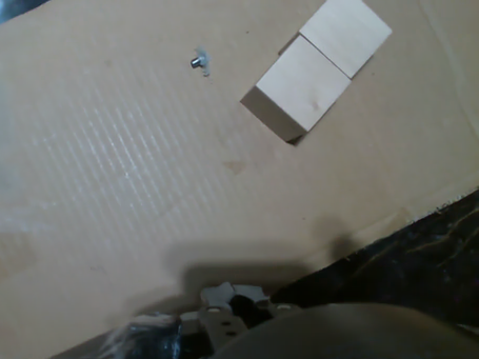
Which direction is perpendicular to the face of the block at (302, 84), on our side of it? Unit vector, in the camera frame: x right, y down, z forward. (0.18, -0.05, -0.98)
